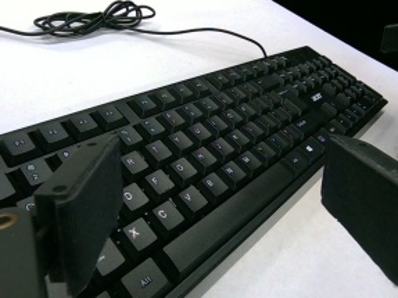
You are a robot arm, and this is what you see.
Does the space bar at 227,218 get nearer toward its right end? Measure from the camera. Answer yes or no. no
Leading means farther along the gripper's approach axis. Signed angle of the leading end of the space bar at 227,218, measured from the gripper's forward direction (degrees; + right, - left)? 44
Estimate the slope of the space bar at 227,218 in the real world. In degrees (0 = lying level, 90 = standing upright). 0°
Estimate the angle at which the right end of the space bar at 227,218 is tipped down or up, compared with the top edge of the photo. 39° up
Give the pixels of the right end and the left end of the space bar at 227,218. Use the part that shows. 288,169 and 163,269
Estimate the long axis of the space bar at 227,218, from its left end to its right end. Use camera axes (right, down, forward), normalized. (0.69, -0.35, 0.63)
